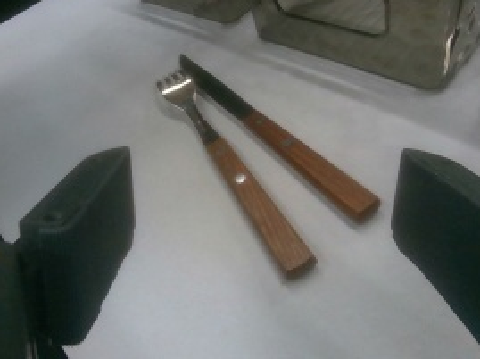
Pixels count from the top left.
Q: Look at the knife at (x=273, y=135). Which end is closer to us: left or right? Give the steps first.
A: Ends: right (x=372, y=214); left (x=178, y=59)
Axis, left to right (right, down, forward): [0.55, 0.56, -0.61]
Result: right
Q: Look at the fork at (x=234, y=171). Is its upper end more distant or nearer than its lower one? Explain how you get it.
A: Ends: upper (x=167, y=74); lower (x=304, y=272)
Axis, lower to upper (right, down, forward): [-0.45, -0.65, 0.62]
Result: more distant
